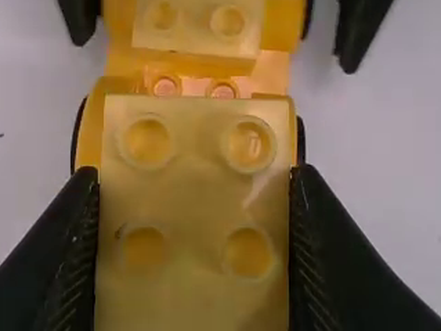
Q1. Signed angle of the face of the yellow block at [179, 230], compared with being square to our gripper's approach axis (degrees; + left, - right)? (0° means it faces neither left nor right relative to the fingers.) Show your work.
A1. Normal (right, down, forward): [0.04, 0.04, -1.00]
Fingers: [-0.06, -0.68, 0.73]
Result: 2

